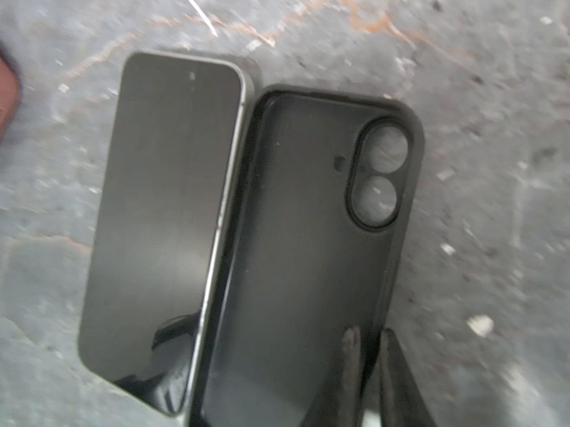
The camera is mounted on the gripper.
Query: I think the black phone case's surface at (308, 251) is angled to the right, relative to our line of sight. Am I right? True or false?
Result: False
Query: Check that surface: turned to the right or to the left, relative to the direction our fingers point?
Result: To the left
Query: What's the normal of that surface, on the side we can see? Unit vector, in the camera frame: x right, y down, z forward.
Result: [-0.50, 0.06, -0.86]
